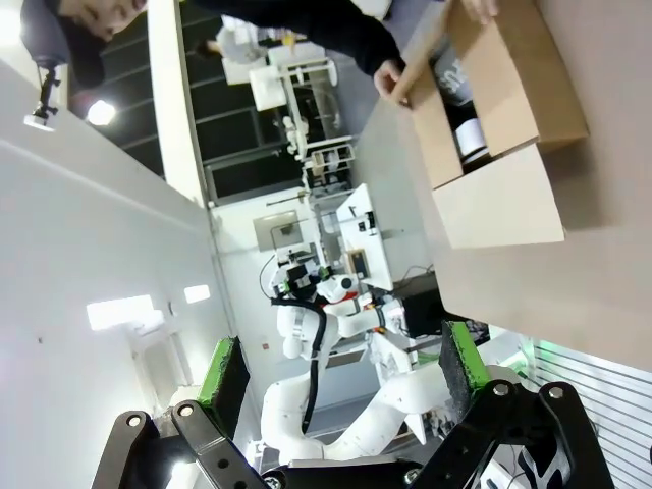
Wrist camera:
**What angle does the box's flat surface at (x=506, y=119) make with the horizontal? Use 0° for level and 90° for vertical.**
2°

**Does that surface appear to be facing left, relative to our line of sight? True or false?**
True

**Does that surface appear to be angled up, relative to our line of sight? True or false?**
False

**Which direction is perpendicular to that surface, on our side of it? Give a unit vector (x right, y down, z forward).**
(-0.95, 0.28, -0.11)

